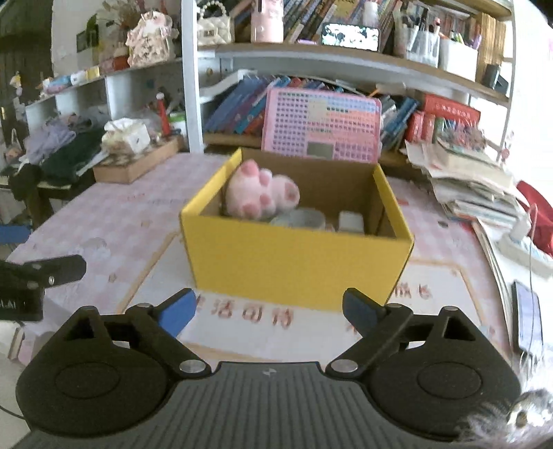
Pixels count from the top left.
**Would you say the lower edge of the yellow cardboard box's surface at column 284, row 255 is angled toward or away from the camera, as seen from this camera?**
away from the camera

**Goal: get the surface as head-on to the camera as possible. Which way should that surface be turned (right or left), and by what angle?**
turn it 13° right

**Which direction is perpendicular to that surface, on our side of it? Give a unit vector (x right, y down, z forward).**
[-0.19, 0.57, -0.80]

